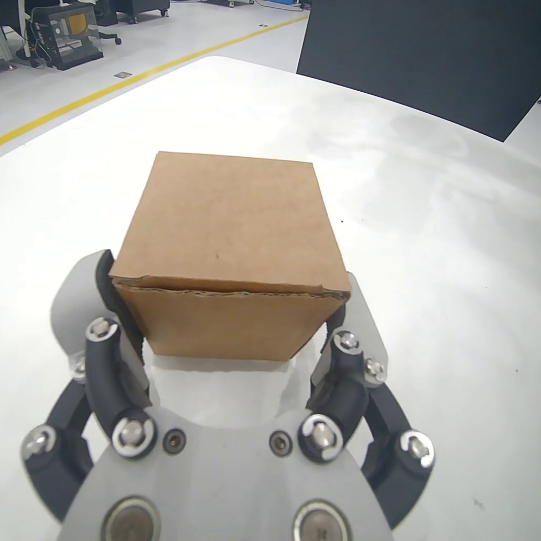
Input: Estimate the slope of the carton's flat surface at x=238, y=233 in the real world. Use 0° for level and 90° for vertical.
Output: 1°.
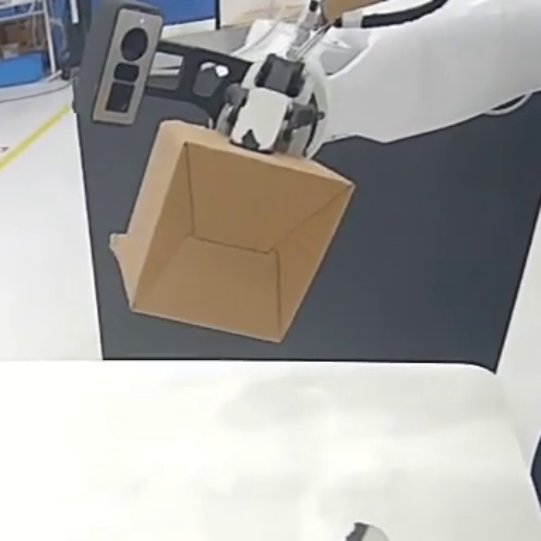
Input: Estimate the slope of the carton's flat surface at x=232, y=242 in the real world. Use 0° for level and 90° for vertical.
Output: 89°.
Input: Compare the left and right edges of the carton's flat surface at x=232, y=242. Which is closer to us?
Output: Left.
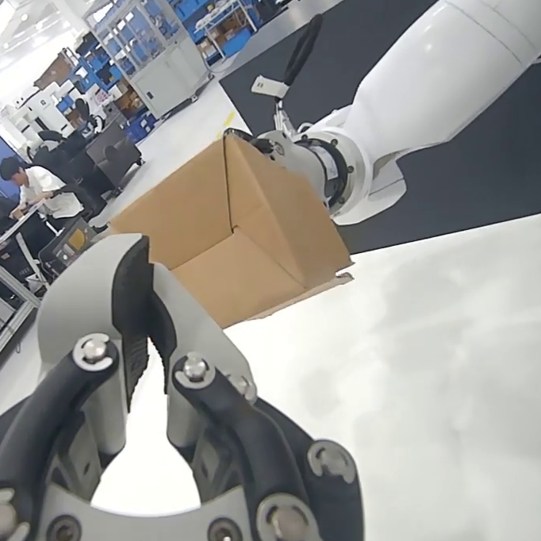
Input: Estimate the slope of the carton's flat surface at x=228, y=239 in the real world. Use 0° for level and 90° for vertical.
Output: 48°.
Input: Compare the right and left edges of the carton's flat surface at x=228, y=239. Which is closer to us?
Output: Right.
